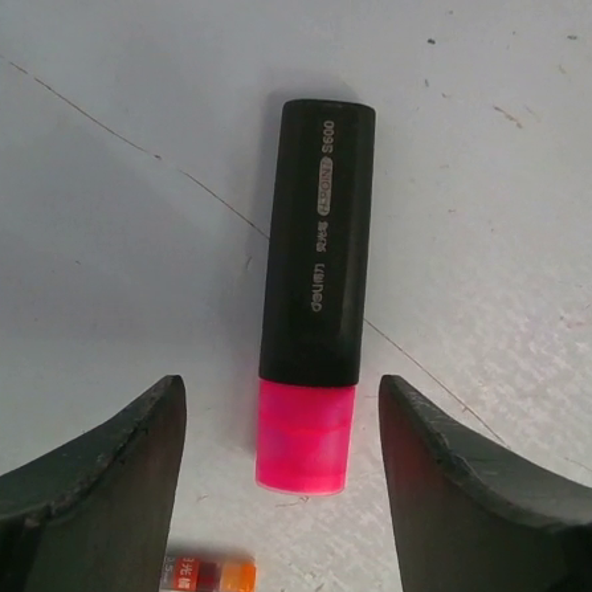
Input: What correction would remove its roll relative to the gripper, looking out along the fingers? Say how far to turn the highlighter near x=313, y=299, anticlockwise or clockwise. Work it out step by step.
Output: Ends: upper x=328, y=101; lower x=299, y=494
Axis, lower to upper (right, down, forward): (0.07, -0.99, -0.12)
Fingers: (-0.01, -0.75, 0.67)
Result: Turn it anticlockwise by 5 degrees
